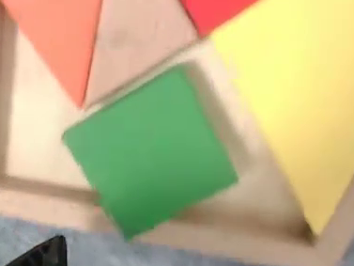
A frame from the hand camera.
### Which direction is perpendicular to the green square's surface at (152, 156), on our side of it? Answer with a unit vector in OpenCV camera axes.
(0.08, 0.33, -0.94)

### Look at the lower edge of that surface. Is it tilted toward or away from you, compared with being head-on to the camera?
Away.

